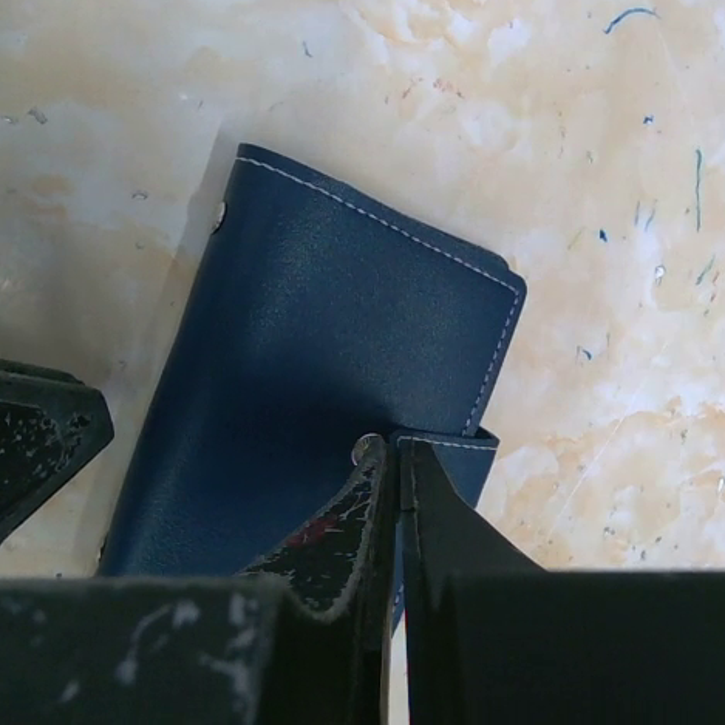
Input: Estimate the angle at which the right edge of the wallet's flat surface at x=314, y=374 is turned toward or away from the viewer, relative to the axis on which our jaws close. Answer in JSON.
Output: {"direction": "away", "degrees": 25}
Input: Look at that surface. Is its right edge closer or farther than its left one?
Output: Farther.
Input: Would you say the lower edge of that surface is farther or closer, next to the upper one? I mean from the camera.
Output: Farther.
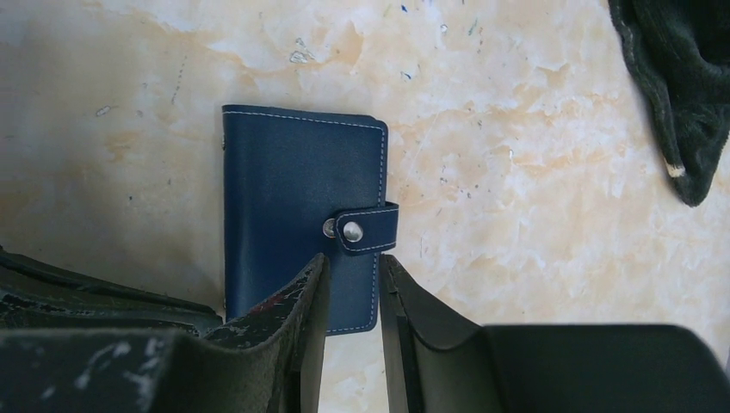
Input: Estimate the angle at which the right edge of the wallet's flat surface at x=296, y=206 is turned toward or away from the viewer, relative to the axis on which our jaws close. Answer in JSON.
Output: {"direction": "away", "degrees": 18}
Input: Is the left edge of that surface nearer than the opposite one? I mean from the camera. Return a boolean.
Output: True
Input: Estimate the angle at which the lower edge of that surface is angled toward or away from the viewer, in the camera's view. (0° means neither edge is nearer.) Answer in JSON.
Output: {"direction": "away", "degrees": 7}
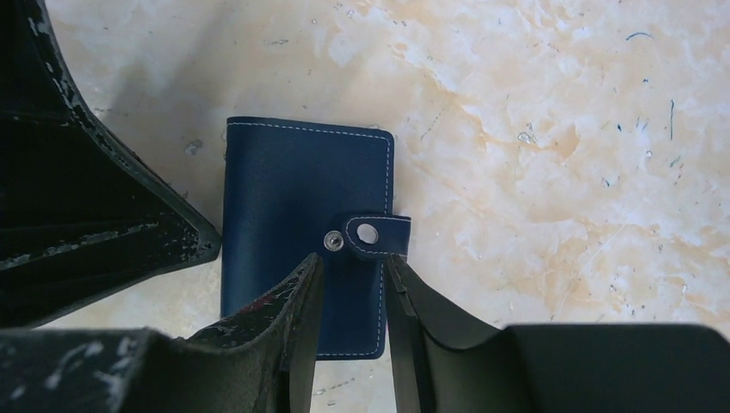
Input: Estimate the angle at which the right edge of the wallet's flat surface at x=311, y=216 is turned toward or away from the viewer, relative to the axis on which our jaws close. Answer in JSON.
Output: {"direction": "away", "degrees": 8}
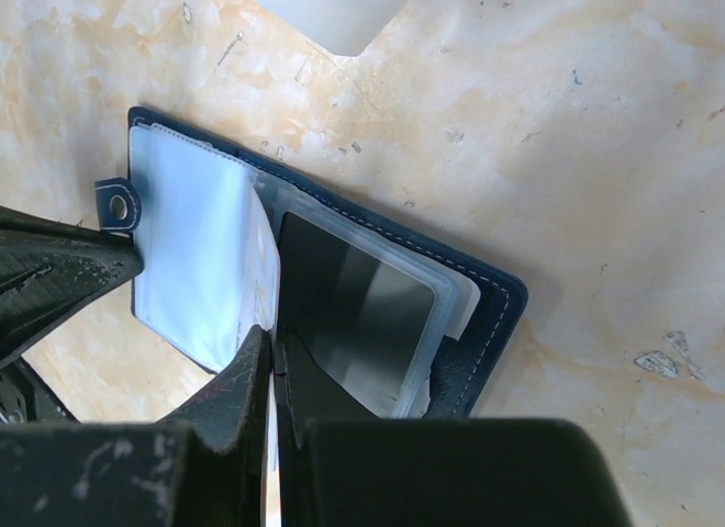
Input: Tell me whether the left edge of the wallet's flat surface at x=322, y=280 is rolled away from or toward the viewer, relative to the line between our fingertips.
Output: Away.
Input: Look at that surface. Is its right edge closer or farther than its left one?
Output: Closer.
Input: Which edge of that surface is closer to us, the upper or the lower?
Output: The upper edge.
